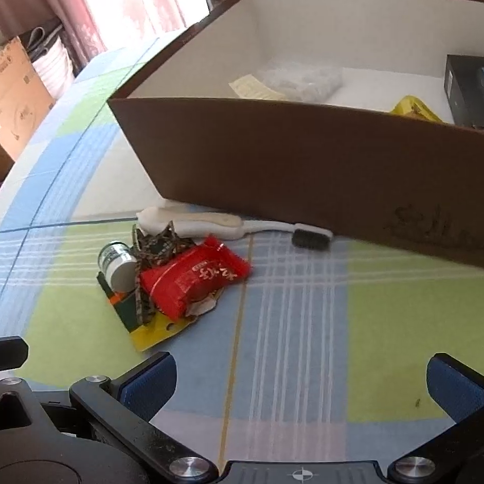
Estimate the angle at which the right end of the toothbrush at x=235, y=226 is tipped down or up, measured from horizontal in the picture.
down by 5 degrees
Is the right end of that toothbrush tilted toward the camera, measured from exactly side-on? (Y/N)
Y
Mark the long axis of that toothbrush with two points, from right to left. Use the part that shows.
x=333, y=235 and x=137, y=218
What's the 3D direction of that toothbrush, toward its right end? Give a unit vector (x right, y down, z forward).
x=0.94, y=0.10, z=-0.34
